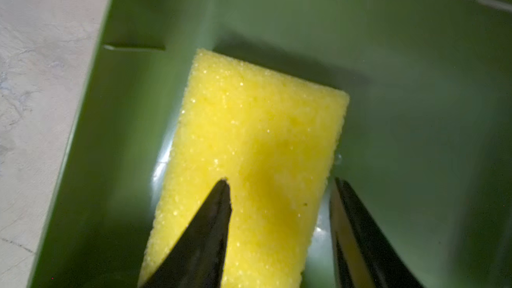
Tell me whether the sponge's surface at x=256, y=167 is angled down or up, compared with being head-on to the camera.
Down
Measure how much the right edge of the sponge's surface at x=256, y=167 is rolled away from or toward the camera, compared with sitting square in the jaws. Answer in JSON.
{"direction": "toward", "degrees": 6}
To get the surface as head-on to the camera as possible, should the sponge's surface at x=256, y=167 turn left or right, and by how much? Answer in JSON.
{"turn": "right", "degrees": 12}
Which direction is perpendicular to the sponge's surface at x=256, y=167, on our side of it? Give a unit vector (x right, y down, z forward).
(-0.20, 0.23, -0.95)
